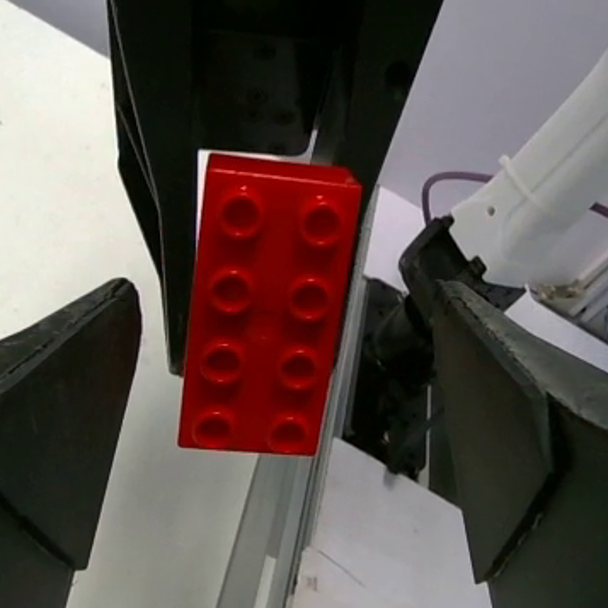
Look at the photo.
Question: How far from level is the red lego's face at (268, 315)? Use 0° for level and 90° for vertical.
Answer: 67°

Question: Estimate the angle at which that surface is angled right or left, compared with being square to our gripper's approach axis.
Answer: 6° right

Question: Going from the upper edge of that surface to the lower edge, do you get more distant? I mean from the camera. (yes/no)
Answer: yes

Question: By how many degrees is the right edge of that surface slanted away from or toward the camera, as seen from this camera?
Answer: 1° away from the camera

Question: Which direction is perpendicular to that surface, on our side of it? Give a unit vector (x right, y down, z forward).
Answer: [0.06, 0.35, -0.93]

